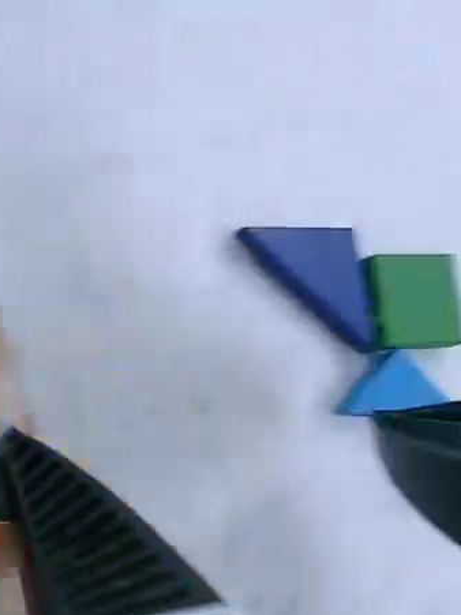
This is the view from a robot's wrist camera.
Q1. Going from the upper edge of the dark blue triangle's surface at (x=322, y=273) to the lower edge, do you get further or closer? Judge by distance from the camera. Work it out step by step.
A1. Normal (right, down, forward): (0.48, -0.25, -0.84)
Result: closer

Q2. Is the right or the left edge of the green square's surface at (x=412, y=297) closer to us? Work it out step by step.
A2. Normal (right, down, forward): (0.44, -0.27, -0.86)
Result: left

